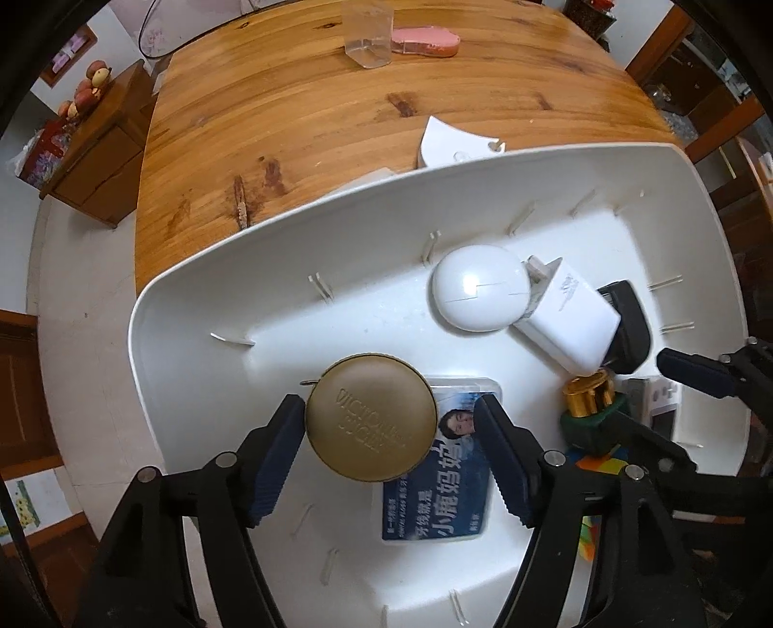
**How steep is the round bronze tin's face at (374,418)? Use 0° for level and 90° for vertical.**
1 degree

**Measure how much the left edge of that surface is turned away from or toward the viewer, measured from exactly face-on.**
away by 2 degrees

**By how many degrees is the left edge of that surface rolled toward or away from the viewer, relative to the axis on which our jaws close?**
0 degrees

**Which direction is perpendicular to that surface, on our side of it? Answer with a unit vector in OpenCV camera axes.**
(0.01, -0.15, -0.99)

